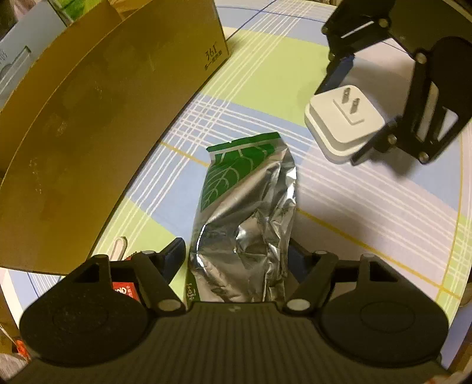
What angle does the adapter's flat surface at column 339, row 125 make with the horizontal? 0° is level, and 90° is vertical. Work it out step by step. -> Normal (right, down, forward): [-0.29, -0.31, -0.91]
Up: [-0.21, -0.33, -0.92]
Result: 5°
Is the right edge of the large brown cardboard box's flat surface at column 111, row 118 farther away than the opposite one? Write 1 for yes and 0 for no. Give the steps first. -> Normal (right, down, forward): [0.84, 0.45, -0.29]
Result: 1
